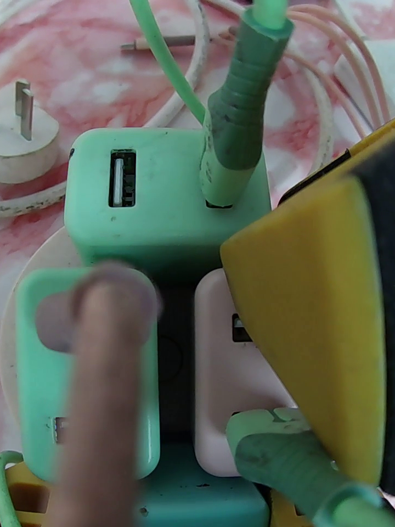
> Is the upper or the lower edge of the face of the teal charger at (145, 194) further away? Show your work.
Normal (right, down, forward): x=0.10, y=-0.22, z=-0.97
Result: upper
